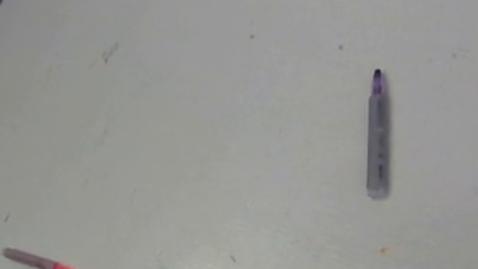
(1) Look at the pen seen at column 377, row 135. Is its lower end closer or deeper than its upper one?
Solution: closer
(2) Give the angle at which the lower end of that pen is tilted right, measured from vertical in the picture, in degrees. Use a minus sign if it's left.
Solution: -1
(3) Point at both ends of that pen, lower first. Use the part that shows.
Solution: column 376, row 198 and column 378, row 70
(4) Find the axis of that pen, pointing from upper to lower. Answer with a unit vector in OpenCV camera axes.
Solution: x=-0.04, y=0.86, z=-0.50
